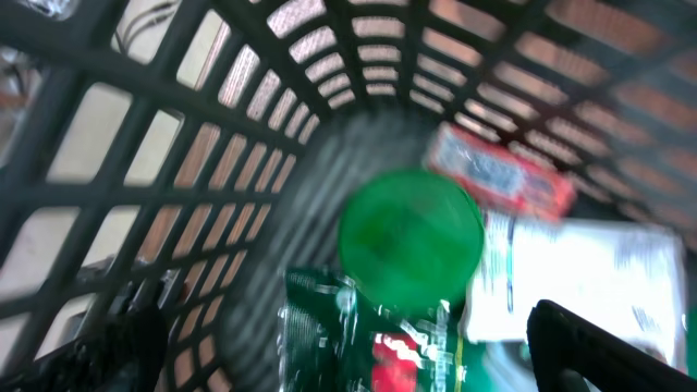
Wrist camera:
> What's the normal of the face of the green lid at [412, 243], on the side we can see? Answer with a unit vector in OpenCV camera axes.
(-0.14, -0.02, -0.99)
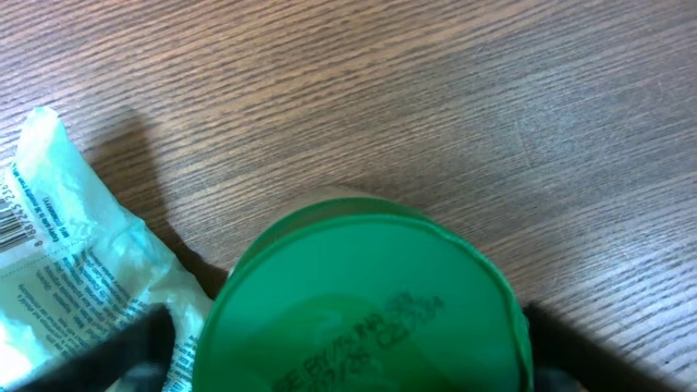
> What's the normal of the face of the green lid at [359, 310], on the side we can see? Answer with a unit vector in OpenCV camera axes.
(0.03, 0.06, -1.00)
